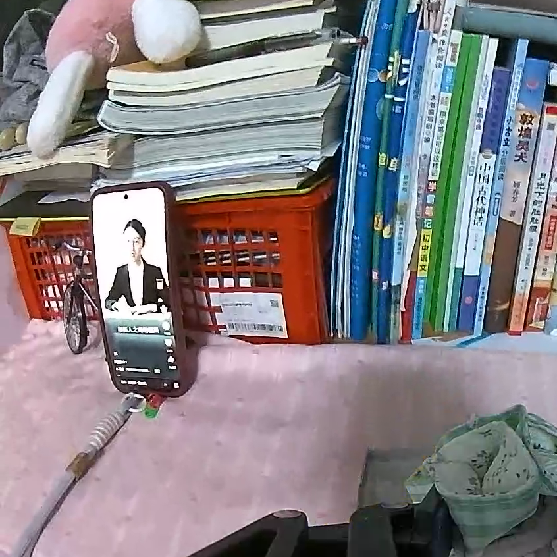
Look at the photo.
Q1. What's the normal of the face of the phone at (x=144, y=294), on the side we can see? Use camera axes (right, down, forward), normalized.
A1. x=-0.28, y=0.23, z=-0.93

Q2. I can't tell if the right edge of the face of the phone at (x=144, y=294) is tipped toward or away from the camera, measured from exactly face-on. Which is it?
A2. toward the camera

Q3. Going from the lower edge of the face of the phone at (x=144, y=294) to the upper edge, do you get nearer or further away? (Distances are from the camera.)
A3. nearer

